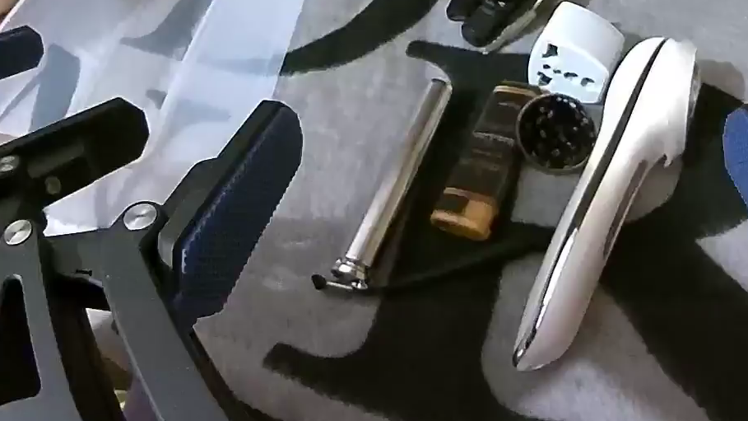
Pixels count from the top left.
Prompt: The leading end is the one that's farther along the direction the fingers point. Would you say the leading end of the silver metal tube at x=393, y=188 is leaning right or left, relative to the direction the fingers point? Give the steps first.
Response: Ends: upper x=445, y=78; lower x=342, y=296
Axis, lower to upper (right, down, forward): (0.41, -0.83, 0.37)
Fingers: (0.23, -0.67, 0.71)
Result: Right

